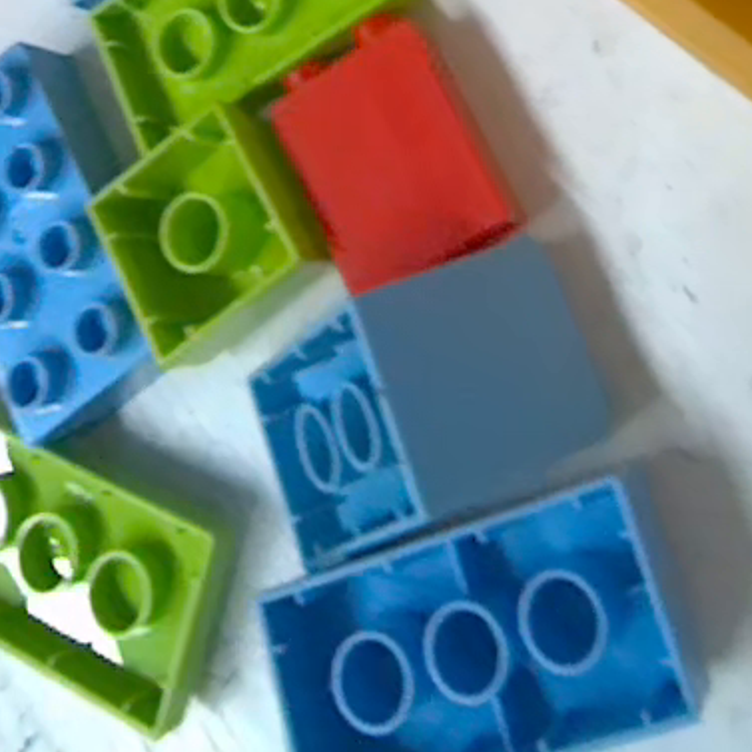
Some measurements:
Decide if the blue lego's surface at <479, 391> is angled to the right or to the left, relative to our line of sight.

To the right.

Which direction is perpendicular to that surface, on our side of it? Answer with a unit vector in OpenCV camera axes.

x=0.44, y=-0.25, z=-0.86

